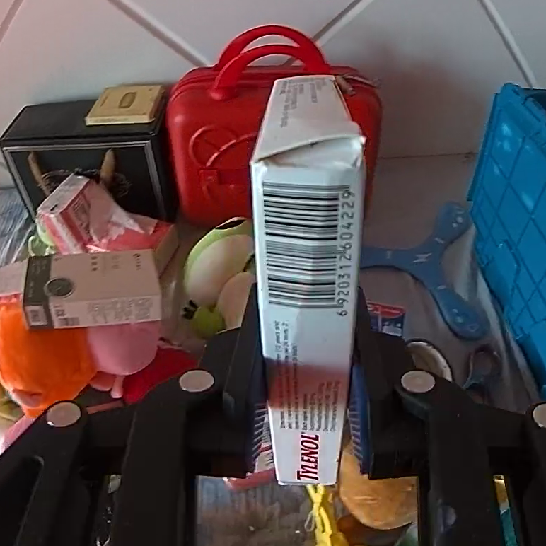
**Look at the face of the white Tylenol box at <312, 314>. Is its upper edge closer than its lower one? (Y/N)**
Y

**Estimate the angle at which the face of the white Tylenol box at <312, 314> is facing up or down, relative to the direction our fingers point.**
10 degrees down

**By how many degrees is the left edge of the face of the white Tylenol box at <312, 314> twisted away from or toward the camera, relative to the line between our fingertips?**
6 degrees away from the camera

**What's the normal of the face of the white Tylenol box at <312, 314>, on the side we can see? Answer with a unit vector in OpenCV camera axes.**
x=-0.16, y=0.59, z=-0.79

